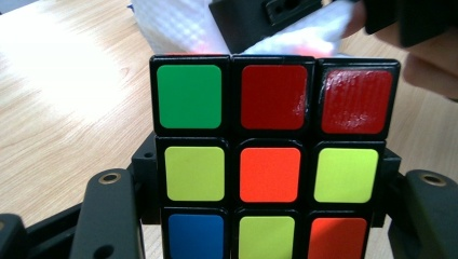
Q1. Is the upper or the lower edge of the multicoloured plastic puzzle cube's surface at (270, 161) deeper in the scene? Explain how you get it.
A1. Normal (right, down, forward): (-0.03, 0.21, -0.98)
Result: The lower edge.

